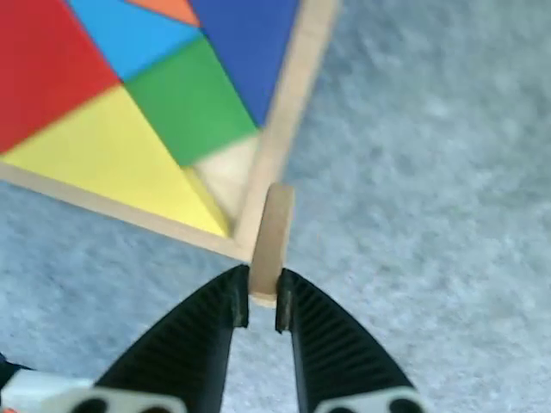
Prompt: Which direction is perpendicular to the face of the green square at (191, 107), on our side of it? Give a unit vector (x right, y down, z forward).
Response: (-0.14, 0.52, -0.84)

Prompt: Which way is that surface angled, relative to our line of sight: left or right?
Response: left

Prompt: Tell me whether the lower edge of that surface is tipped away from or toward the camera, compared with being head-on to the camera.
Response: away

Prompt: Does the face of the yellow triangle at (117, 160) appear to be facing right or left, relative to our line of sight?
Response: left

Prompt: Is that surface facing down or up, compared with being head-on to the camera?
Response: down

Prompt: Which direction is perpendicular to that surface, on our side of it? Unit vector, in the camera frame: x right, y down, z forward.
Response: (-0.15, 0.52, -0.84)

